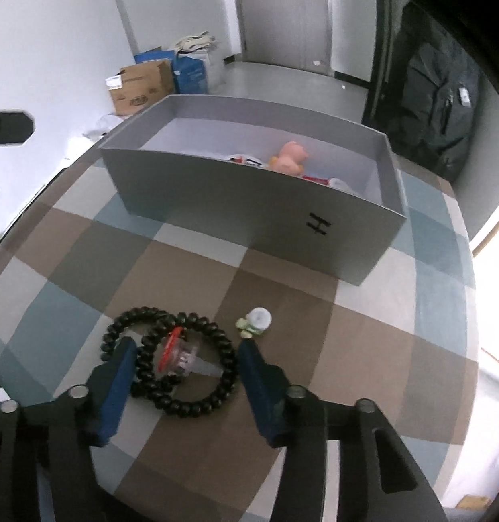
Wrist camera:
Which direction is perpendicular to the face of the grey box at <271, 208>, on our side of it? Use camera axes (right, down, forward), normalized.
[-0.34, 0.77, -0.54]
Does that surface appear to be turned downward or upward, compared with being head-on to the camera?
Down.
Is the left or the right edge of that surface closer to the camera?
Right.
